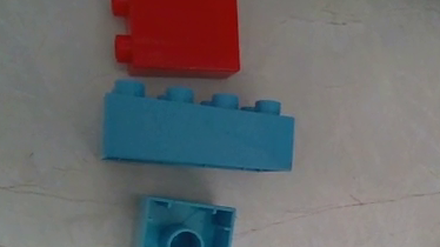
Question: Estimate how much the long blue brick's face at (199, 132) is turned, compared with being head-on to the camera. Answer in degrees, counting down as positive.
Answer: -4

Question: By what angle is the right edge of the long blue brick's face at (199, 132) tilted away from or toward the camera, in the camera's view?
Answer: Away from the camera by 15°.

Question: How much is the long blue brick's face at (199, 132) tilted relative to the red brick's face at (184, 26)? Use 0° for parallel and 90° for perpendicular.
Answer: 1°.

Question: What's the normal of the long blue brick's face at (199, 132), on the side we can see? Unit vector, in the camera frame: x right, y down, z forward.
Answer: (0.29, -0.09, -0.95)

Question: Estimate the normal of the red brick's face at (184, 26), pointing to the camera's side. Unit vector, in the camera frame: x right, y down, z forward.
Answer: (0.29, -0.10, -0.95)

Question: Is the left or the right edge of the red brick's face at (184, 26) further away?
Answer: The right edge.

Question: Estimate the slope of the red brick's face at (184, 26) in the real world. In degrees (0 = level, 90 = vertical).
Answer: 1°.

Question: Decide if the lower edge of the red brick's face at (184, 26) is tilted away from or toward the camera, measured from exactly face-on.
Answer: Toward the camera.

